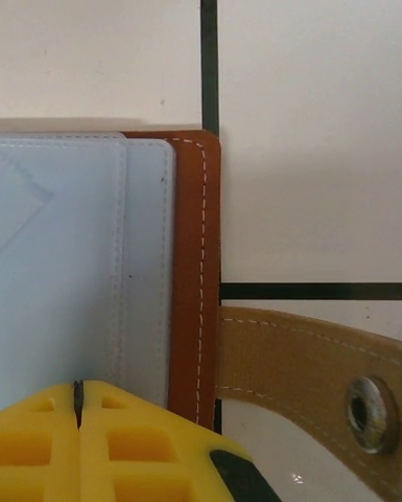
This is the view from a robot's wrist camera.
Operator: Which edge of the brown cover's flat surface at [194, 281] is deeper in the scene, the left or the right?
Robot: Right.
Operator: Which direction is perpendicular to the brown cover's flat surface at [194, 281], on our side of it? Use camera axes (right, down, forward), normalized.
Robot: [0.42, -0.02, -0.91]
